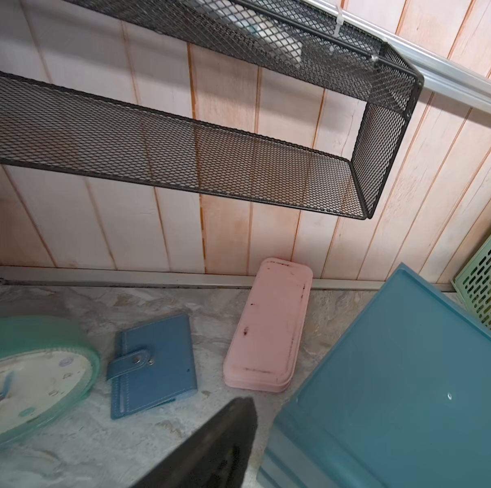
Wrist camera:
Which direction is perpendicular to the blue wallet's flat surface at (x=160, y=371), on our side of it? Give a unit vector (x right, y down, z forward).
(-0.09, -0.66, -0.74)

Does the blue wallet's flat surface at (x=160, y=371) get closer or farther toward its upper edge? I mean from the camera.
Farther

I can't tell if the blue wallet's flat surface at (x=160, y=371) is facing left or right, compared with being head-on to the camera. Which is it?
Left

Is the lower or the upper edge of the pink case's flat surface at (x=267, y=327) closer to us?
Lower

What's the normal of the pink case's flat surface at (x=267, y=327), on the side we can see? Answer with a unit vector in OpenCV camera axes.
(0.02, -0.69, -0.73)

